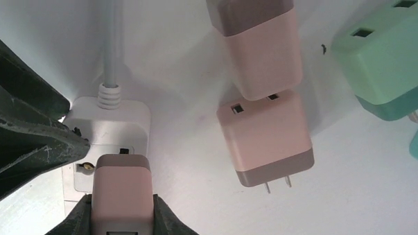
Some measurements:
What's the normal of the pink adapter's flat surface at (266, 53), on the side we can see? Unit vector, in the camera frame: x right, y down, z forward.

[0.15, 0.44, -0.89]

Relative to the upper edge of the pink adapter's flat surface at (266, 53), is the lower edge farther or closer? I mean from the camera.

farther

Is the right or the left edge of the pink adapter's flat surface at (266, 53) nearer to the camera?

the left edge

